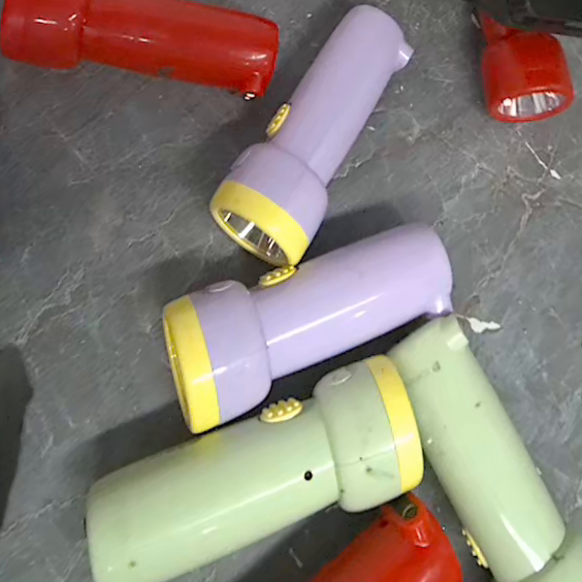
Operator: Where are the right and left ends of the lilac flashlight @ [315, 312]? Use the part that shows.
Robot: [446, 253] and [173, 375]
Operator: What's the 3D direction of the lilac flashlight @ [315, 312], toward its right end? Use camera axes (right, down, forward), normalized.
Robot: (0.90, -0.32, 0.29)
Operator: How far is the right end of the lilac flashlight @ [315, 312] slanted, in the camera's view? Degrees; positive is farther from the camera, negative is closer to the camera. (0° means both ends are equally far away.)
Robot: 19
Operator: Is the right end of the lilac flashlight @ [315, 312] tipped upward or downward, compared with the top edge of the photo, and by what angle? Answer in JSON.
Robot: {"direction": "up", "degrees": 24}
